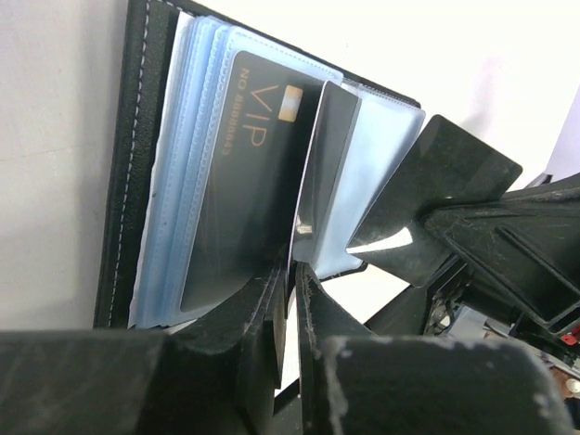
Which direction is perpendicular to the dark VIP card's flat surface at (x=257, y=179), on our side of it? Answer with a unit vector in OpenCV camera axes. [0.68, 0.32, -0.66]
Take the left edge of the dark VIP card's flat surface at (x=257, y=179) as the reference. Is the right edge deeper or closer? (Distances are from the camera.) deeper
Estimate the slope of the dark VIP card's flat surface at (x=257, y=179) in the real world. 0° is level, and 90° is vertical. 3°
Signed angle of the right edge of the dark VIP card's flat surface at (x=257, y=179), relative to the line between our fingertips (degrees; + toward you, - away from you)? -45
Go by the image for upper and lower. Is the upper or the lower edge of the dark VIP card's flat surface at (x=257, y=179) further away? lower
